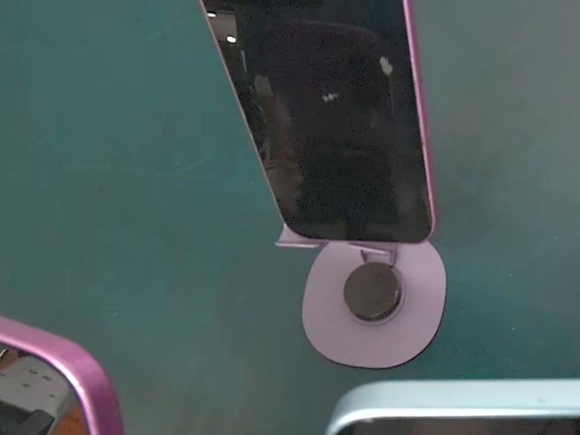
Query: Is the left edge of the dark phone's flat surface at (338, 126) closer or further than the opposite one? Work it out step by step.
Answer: Normal (right, down, forward): [-0.40, 0.49, -0.77]
Result: further
